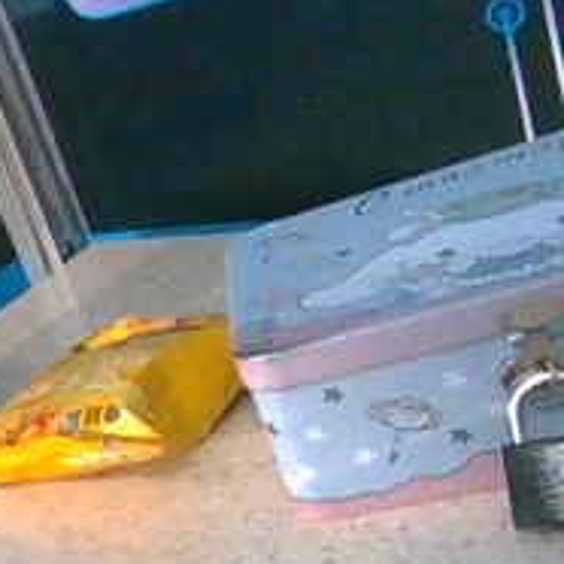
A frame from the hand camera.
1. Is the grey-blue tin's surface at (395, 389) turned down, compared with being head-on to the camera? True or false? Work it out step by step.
Normal (right, down, forward): x=0.07, y=0.42, z=-0.91
Result: True.
